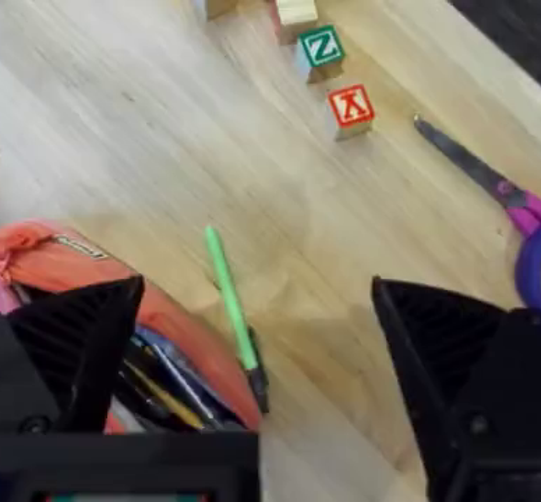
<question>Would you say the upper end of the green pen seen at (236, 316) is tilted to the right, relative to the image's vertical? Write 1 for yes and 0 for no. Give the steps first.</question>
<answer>Ends: upper (207, 226); lower (267, 411)
Result: 0</answer>
